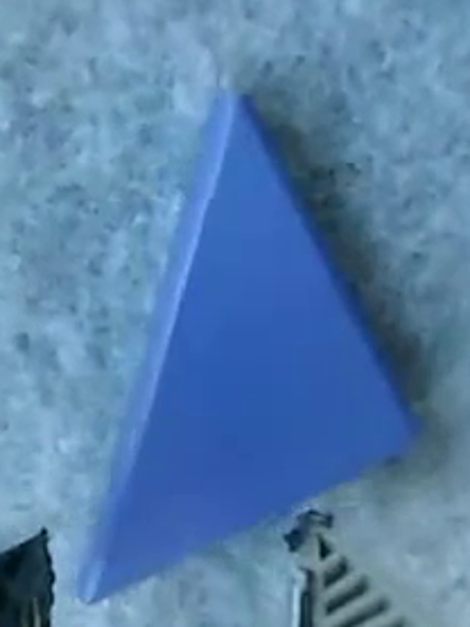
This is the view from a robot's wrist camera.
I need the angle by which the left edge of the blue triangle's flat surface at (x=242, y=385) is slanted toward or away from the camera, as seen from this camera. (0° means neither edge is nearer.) toward by 7 degrees
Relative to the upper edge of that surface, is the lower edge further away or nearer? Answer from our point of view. further away
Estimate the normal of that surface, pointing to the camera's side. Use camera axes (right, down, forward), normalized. (0.10, 0.34, -0.94)
